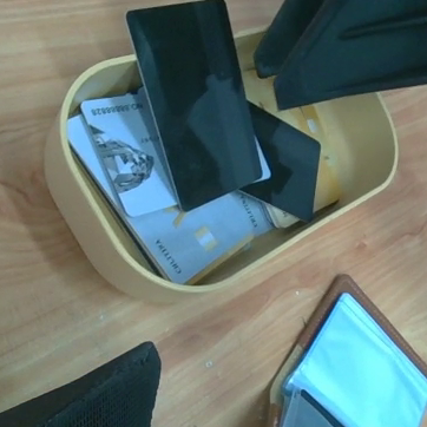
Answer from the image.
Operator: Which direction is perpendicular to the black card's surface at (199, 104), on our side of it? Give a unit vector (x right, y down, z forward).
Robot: (0.59, 0.10, -0.80)
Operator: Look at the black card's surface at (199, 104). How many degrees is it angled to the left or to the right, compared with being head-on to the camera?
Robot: To the right by 35°.
